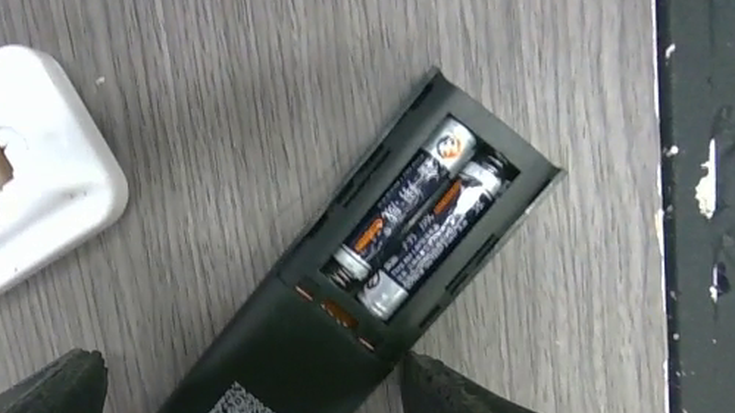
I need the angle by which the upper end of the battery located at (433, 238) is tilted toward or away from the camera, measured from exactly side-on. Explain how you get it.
Ends: upper (501, 160); lower (369, 310)
Axis, lower to upper (right, down, forward): (0.64, -0.77, 0.01)
Result: 2 deg away
